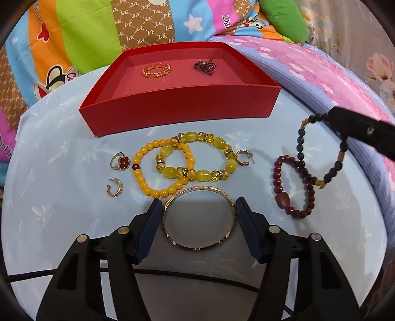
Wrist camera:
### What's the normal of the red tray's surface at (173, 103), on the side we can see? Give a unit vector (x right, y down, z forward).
(0.16, 0.84, -0.51)

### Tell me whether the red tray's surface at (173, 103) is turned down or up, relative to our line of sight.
down

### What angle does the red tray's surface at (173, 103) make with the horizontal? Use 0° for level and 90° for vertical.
88 degrees

